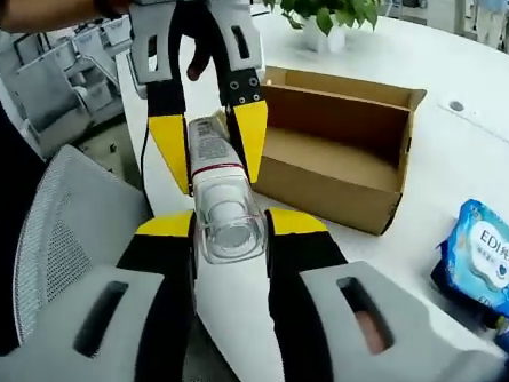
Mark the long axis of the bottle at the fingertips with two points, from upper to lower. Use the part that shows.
(203,117) and (240,260)
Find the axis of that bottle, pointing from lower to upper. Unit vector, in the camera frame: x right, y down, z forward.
(-0.28, -0.70, 0.66)
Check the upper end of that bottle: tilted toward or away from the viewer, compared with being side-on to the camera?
Away
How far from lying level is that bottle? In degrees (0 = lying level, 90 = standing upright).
3 degrees
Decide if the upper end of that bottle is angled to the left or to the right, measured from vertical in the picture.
Left
